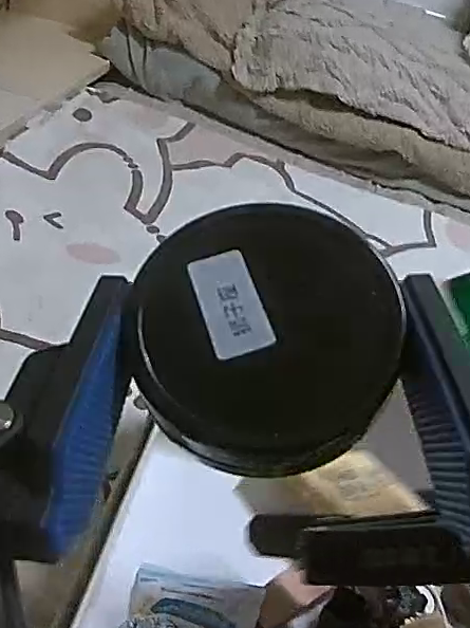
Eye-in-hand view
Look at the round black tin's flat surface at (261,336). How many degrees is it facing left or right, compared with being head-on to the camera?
3° left

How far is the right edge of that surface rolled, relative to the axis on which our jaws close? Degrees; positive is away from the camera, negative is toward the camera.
-3

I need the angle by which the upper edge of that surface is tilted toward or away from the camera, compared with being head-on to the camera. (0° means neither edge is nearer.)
22° away from the camera

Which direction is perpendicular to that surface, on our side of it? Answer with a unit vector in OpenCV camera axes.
x=-0.08, y=-0.40, z=-0.91

